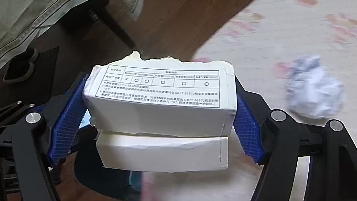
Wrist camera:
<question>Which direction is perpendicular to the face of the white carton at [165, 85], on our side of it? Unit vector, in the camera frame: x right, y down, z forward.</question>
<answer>[0.01, -0.63, -0.78]</answer>
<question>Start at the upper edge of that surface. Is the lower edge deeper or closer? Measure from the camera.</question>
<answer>Closer.</answer>
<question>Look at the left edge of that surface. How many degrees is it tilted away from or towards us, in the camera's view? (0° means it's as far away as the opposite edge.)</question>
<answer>3° away.</answer>
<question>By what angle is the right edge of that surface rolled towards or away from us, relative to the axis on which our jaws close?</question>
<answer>4° towards.</answer>
